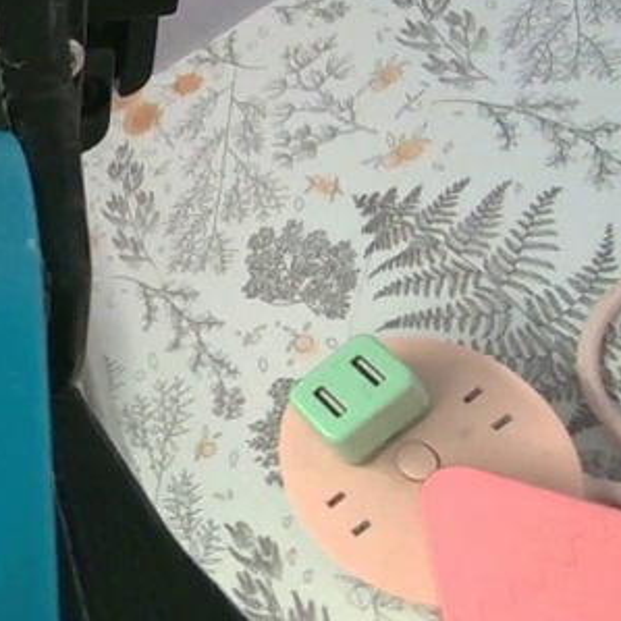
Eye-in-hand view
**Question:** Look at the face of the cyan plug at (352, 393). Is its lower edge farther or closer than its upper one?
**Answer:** closer

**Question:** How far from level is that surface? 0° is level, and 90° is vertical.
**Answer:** 13°

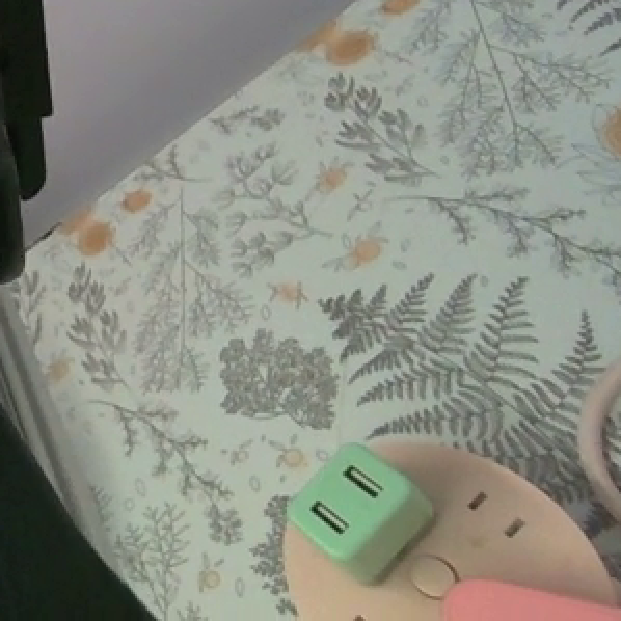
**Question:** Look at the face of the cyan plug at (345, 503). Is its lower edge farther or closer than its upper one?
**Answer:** closer

